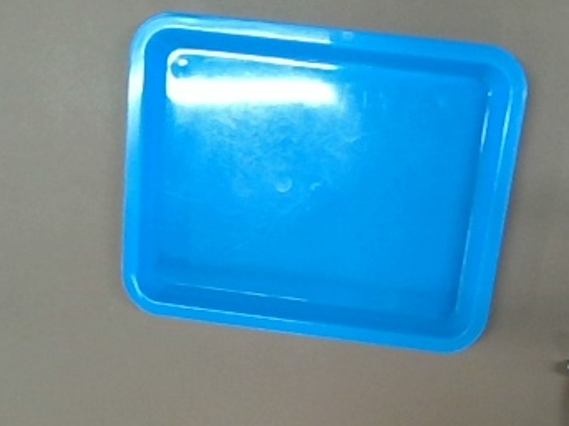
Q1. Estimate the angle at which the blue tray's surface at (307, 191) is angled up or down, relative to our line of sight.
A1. down by 5 degrees

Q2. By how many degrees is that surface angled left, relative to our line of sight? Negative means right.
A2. 6

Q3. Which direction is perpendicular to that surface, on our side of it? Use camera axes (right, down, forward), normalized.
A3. (-0.14, 0.12, -0.98)

